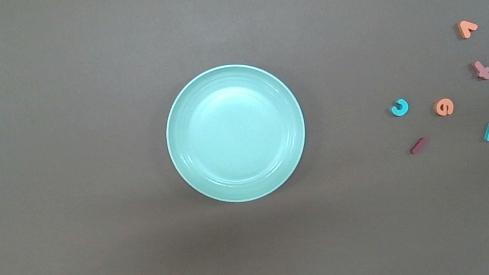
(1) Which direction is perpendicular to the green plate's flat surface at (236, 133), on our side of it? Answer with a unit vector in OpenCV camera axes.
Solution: (0.05, 0.09, -0.99)
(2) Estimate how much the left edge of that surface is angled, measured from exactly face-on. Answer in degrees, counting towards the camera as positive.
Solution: 2
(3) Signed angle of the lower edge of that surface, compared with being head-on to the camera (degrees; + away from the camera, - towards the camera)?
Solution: 5
